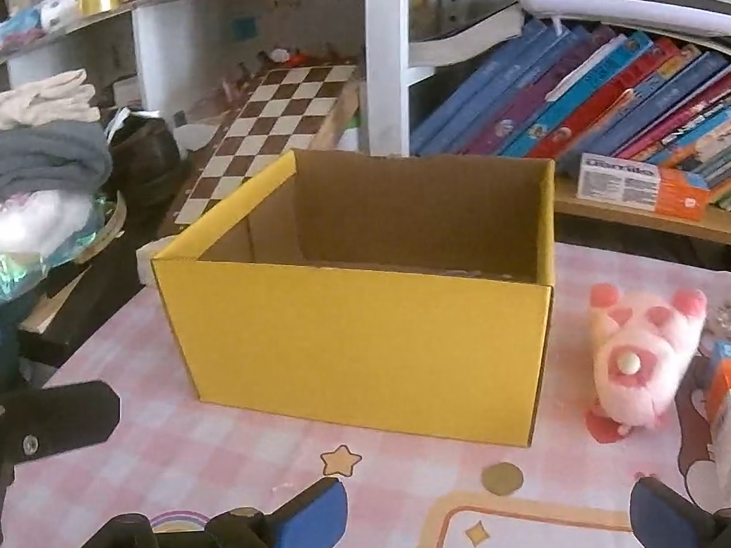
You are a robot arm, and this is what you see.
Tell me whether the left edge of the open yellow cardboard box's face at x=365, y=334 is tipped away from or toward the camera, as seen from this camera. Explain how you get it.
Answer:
Normal (right, down, forward): x=-0.29, y=0.49, z=-0.82
Result: away
